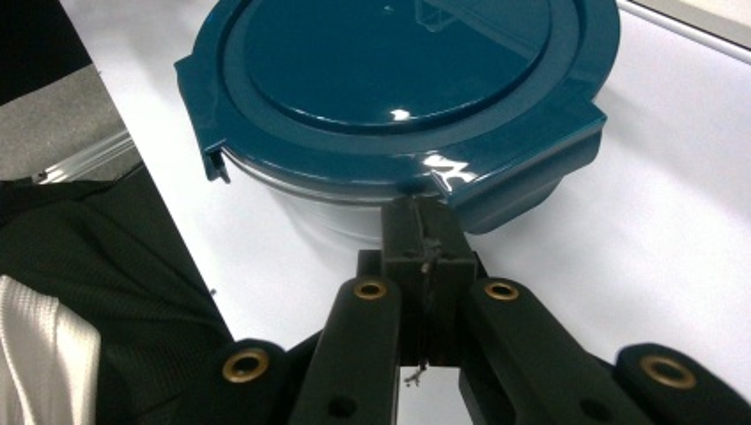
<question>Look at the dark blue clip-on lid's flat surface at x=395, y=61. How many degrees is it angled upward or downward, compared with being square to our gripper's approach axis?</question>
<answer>42° upward</answer>
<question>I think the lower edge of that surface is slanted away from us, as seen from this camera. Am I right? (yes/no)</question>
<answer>no</answer>
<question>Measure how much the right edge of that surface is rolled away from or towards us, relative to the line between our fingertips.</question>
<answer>8° towards us</answer>
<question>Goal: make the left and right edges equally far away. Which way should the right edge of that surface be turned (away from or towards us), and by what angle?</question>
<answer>turn it 7° away from us</answer>
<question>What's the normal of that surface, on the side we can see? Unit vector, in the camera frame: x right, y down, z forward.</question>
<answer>x=-0.12, y=-0.42, z=-0.90</answer>
